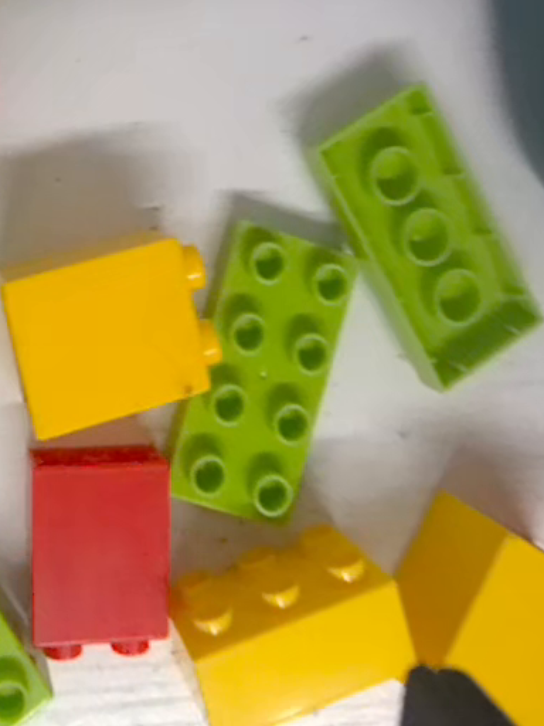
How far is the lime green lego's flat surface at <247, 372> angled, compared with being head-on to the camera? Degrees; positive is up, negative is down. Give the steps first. Normal (right, down, forward): x=0.34, y=0.15, z=-0.93
Result: -10
